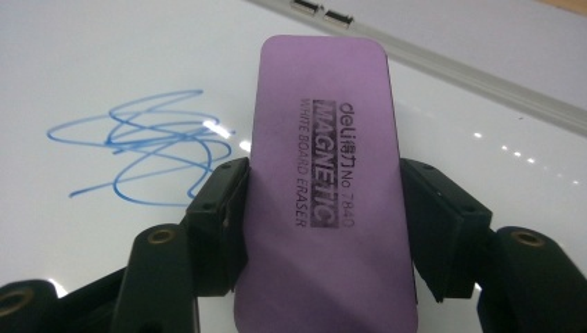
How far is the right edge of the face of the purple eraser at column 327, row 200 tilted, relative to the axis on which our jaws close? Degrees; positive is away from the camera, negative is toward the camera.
-3
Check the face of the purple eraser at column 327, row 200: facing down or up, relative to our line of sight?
up
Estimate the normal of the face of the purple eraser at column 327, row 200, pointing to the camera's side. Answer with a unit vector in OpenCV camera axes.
x=-0.04, y=-0.34, z=-0.94
